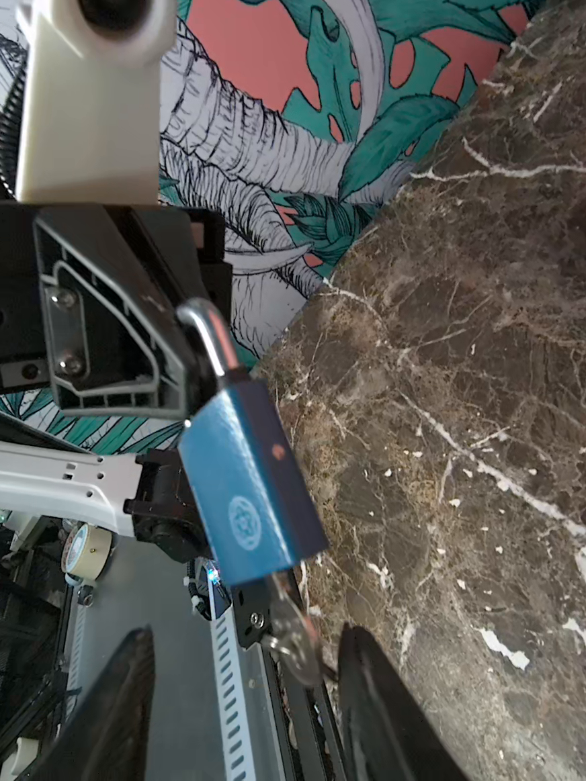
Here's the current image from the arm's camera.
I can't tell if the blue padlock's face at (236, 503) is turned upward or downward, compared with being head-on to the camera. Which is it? downward
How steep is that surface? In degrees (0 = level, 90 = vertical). 35 deg
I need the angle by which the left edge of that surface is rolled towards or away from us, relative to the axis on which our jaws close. 44 deg away from us
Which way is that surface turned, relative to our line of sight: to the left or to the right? to the left
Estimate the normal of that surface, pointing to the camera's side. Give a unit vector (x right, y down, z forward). x=-0.61, y=0.08, z=-0.79
